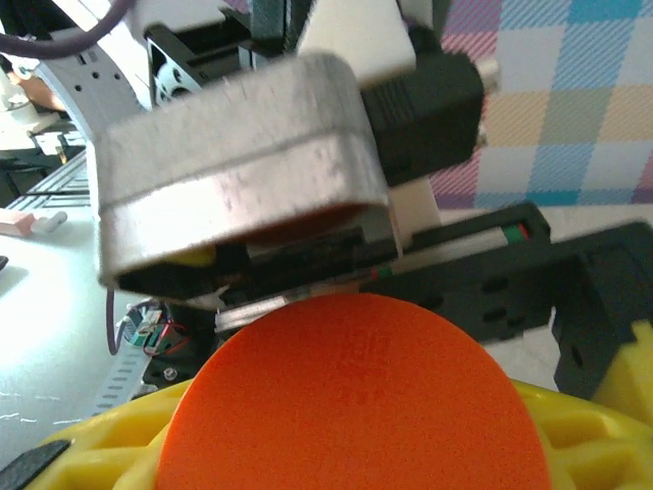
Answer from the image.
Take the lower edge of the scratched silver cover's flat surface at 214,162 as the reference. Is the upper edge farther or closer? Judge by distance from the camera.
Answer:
Farther
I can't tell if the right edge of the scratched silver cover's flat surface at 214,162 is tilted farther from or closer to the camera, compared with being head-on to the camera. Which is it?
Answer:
Closer
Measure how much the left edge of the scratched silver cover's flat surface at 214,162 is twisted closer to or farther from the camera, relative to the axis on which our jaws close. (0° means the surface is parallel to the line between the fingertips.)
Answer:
12 degrees farther
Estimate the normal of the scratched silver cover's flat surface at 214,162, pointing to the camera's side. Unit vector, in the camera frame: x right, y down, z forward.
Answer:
x=-0.22, y=-0.22, z=-0.95
